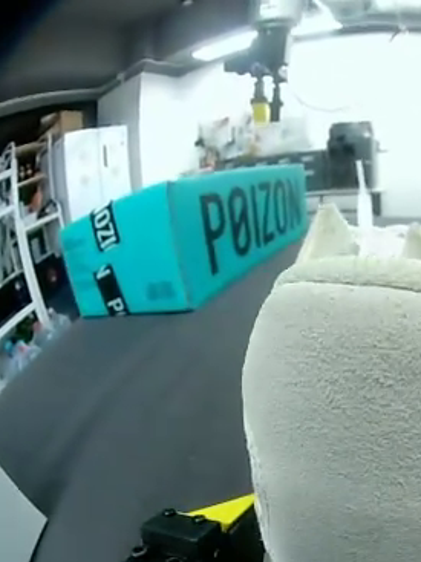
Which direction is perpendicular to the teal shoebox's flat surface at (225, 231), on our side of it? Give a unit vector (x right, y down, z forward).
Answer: x=0.77, y=-0.03, z=-0.63
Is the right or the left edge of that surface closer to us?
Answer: left
